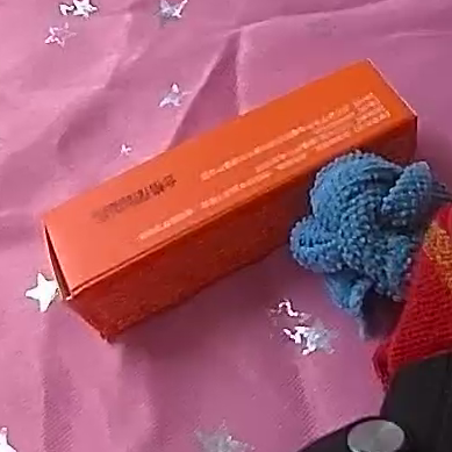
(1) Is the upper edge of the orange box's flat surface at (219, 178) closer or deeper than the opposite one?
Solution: deeper
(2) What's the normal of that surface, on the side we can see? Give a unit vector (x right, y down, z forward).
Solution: x=-0.19, y=-0.52, z=-0.84
